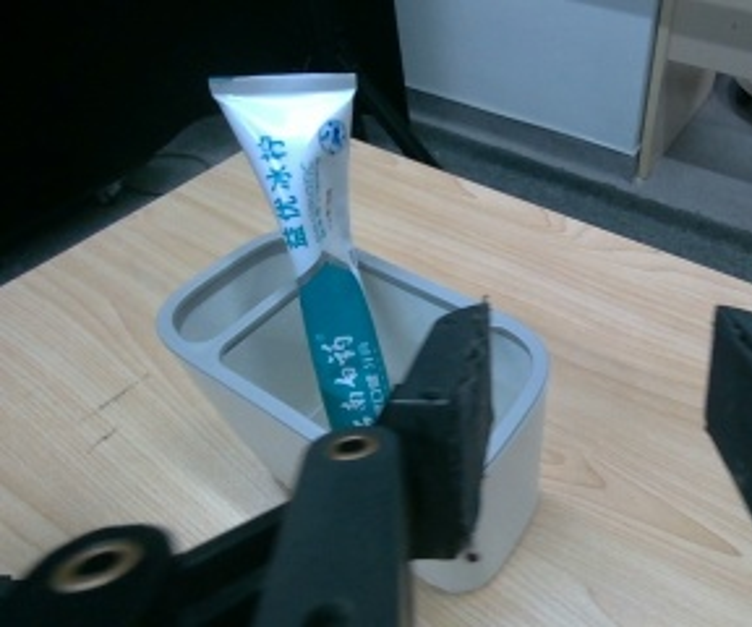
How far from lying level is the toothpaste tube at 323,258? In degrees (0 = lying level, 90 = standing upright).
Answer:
66°
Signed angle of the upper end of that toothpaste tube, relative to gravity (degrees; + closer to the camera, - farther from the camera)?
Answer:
-24
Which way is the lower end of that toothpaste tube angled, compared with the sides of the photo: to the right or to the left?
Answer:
right
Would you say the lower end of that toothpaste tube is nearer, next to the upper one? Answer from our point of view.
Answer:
no
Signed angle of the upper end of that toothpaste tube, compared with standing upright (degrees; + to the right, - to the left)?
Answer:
6
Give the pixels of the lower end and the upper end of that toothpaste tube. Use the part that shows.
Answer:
366,425 and 276,74
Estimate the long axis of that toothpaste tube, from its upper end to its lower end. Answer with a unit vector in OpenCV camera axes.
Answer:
(0.20, 0.91, 0.36)
